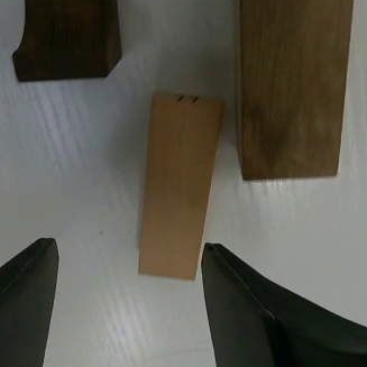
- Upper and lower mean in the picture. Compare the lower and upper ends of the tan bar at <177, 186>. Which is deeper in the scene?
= the lower end
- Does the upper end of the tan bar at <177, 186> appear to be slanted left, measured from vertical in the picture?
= no
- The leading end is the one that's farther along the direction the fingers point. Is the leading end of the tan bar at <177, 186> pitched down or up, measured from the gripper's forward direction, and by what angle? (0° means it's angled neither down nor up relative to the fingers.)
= up by 68°
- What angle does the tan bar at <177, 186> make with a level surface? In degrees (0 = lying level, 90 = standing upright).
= 2°
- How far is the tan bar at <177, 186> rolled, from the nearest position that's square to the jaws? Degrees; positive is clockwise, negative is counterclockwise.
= 6
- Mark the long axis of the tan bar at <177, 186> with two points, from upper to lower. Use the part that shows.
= <191, 93> and <164, 277>
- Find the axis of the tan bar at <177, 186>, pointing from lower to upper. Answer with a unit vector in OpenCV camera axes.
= [0.14, -0.90, -0.42]
